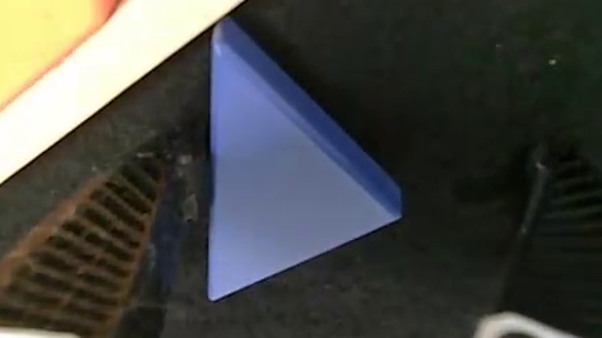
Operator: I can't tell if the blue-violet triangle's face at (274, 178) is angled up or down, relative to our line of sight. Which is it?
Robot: Down.
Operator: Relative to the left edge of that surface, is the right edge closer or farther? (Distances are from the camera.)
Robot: Closer.
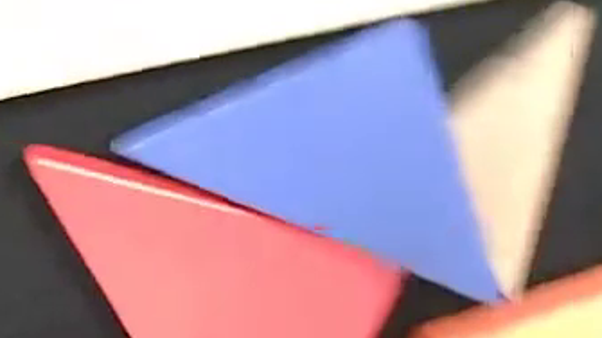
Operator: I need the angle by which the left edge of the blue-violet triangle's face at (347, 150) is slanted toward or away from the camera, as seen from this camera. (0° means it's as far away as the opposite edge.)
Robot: Toward by 19°.
